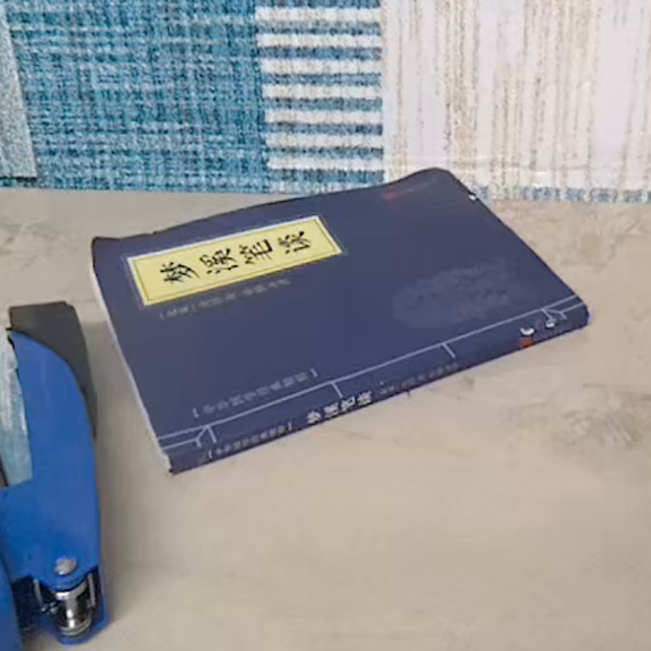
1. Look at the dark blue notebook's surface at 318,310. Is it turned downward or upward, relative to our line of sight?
up
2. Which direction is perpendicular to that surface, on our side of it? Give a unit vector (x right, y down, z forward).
[-0.03, -0.78, -0.63]
